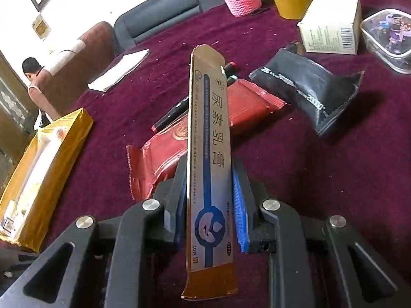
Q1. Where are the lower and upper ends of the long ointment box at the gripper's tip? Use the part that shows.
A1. (211, 300) and (208, 44)

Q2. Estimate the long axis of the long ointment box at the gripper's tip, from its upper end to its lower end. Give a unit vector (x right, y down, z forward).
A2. (0.00, 0.93, -0.37)

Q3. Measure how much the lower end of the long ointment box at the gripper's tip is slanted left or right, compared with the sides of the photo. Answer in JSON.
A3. {"direction": "right", "degrees": 1}

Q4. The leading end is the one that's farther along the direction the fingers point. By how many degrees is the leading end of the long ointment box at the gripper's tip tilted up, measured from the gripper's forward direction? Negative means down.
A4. 42

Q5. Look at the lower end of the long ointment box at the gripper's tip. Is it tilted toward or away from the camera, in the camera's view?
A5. toward

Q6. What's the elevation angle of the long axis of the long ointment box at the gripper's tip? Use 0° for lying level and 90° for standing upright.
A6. 15 deg

